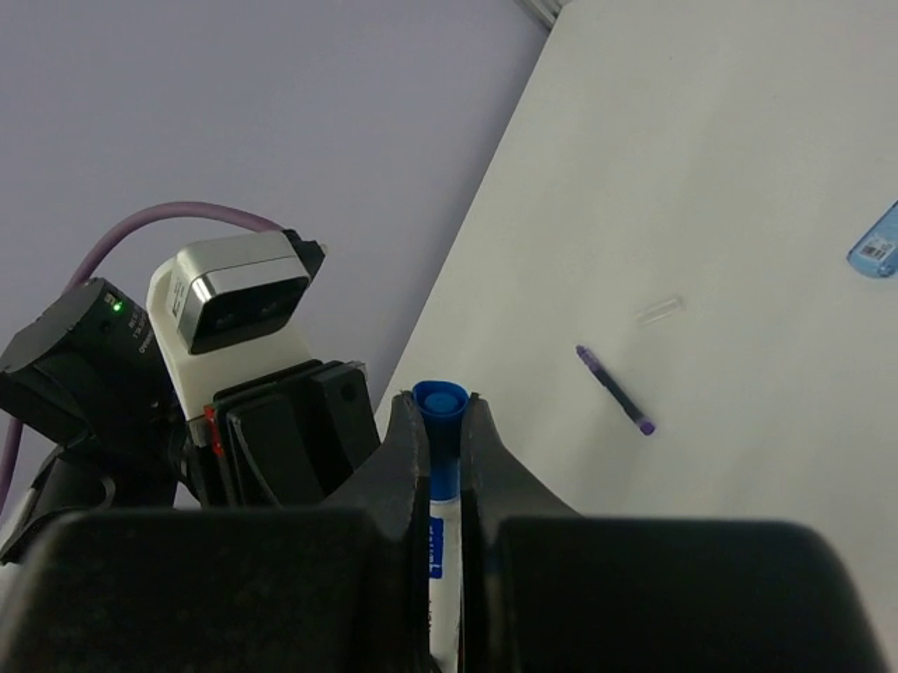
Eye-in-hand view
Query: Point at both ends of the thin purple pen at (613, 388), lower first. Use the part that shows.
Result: (652, 433) and (577, 345)
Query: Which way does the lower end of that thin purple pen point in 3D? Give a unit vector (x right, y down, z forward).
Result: (0.27, 0.52, -0.81)
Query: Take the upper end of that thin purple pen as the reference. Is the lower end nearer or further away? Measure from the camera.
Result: Nearer
